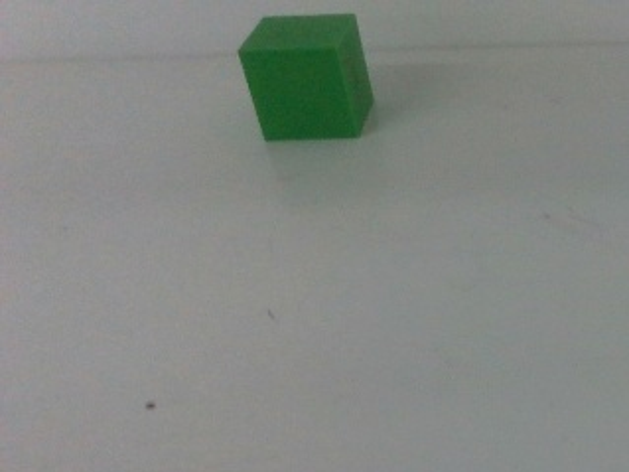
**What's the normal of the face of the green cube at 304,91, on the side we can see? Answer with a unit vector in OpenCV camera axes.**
[-0.22, 0.58, -0.78]

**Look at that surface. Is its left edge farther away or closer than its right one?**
Farther away

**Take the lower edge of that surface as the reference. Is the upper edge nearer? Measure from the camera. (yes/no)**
Yes

